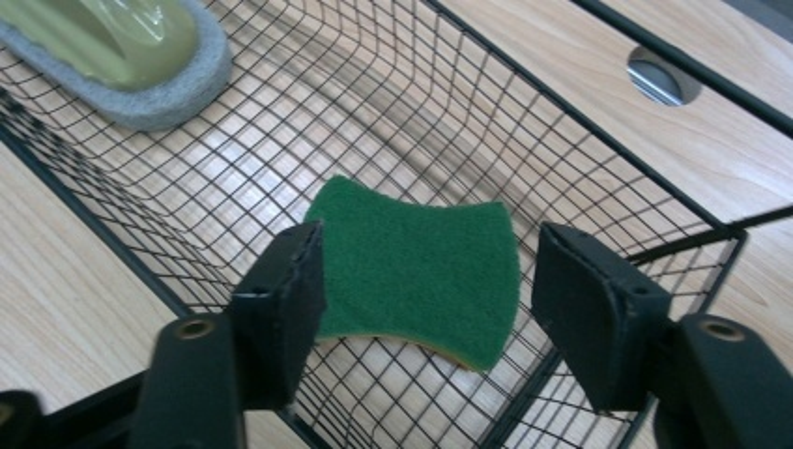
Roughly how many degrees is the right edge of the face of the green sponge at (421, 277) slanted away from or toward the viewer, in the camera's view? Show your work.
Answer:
Normal (right, down, forward): x=0.03, y=-0.28, z=-0.96
Result: 5° away from the viewer
